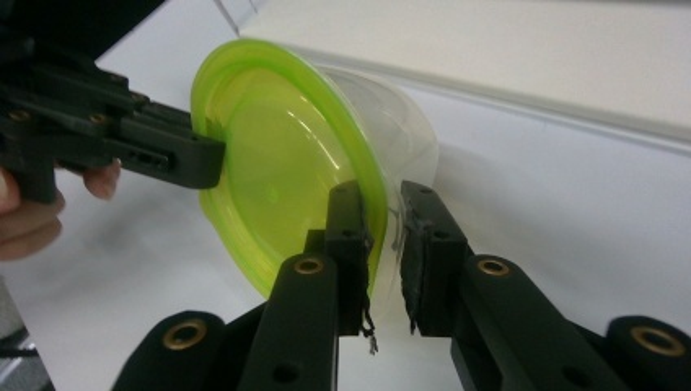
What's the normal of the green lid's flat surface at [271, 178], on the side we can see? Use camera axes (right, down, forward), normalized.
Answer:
(-0.39, 0.22, -0.89)
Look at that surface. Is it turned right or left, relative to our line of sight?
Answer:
left
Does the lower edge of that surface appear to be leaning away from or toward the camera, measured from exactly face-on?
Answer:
away
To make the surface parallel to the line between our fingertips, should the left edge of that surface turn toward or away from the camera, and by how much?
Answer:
turn it 24 degrees toward the camera
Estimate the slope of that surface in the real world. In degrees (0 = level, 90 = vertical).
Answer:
43 degrees
